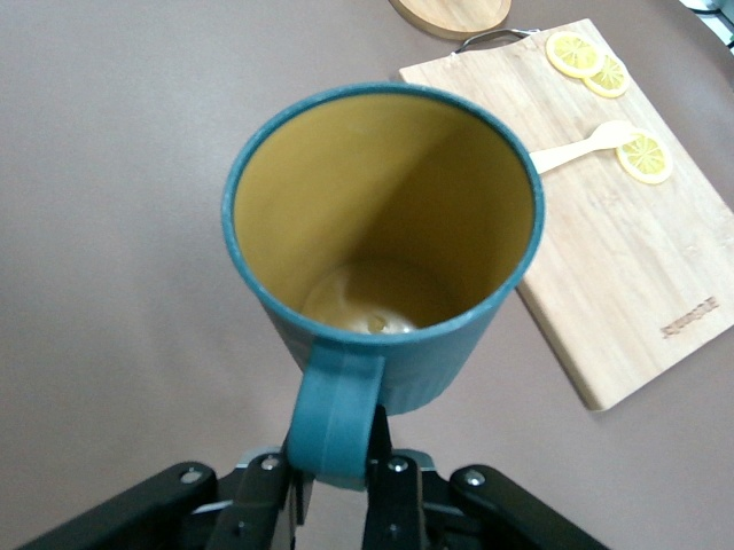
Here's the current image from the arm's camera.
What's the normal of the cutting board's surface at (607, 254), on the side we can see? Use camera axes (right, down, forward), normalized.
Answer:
[0.18, -0.32, -0.93]
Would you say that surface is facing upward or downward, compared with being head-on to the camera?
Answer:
Up
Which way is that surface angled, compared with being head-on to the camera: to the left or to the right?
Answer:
Right
